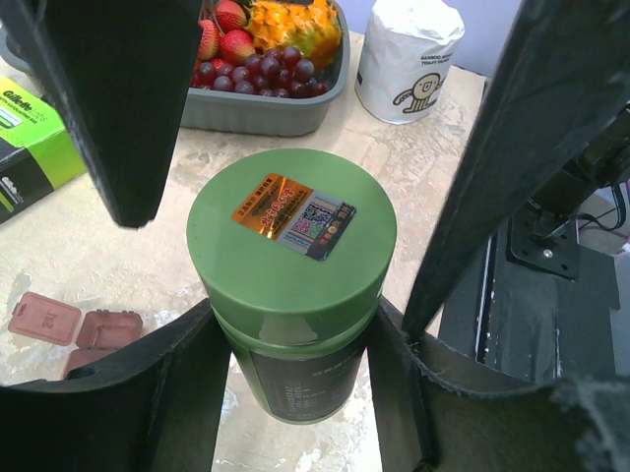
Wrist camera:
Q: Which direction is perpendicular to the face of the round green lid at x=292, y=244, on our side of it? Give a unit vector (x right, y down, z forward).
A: x=0.00, y=-0.59, z=-0.81
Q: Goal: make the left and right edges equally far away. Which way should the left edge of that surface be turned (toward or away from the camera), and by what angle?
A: Turn it toward the camera by 3°.
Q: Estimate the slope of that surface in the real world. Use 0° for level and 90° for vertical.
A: 7°.
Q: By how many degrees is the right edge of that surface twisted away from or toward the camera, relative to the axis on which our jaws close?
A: 0°.
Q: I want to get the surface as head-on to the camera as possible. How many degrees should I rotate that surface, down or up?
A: Turn it down by 35°.
